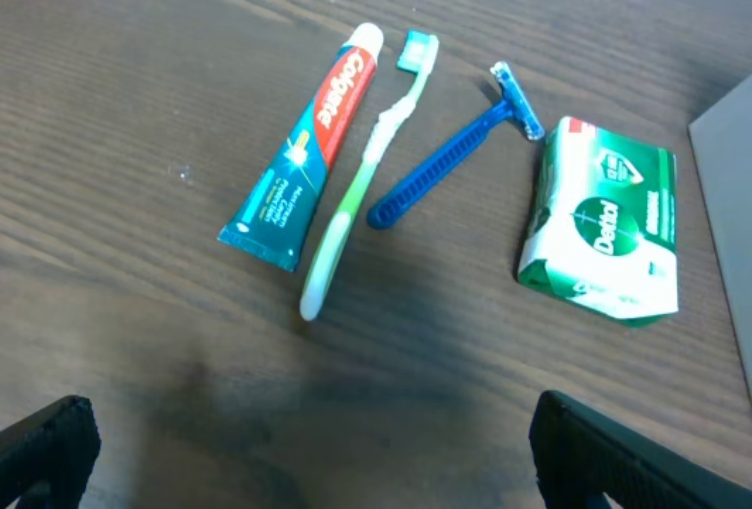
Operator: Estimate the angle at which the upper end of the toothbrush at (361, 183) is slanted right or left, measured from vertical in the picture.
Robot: Right by 27 degrees
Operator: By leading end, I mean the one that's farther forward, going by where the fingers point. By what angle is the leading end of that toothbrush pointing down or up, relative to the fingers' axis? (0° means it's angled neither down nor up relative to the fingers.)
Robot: Up by 34 degrees
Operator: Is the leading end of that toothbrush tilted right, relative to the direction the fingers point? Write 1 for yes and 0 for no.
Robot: 1
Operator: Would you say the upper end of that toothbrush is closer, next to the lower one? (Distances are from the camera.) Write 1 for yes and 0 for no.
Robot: 0
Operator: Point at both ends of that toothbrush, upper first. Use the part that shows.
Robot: (437, 37) and (294, 314)
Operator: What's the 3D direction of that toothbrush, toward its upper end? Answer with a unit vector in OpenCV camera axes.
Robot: [0.35, -0.78, 0.51]
